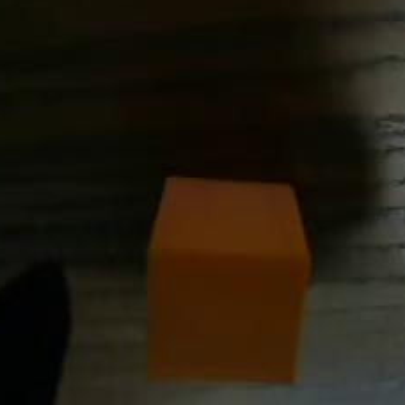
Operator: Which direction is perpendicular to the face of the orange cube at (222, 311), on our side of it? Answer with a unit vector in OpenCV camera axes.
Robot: x=-0.08, y=0.40, z=-0.91
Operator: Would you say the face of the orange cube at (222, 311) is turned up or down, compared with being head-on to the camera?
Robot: Down
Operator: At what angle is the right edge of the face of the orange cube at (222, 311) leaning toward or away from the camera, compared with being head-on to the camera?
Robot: 3° toward the camera
